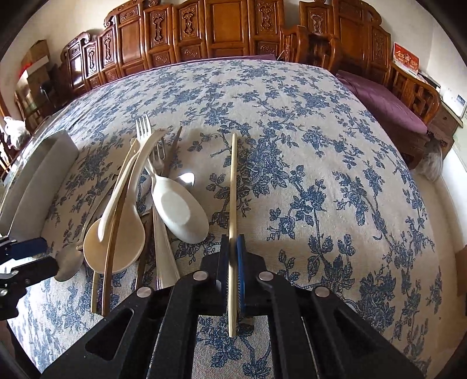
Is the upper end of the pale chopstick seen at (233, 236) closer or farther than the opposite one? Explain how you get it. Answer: Ends: upper (233, 133); lower (232, 337)
Axis, lower to upper (right, down, forward): [0.00, -0.80, 0.60]
Result: farther
